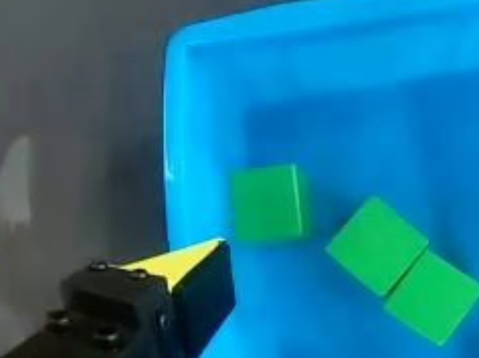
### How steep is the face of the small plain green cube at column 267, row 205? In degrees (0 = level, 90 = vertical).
7°

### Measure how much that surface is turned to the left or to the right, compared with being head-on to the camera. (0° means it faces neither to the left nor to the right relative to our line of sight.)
To the left by 18°

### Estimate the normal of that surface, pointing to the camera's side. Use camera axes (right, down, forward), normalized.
(-0.37, -0.04, -0.93)

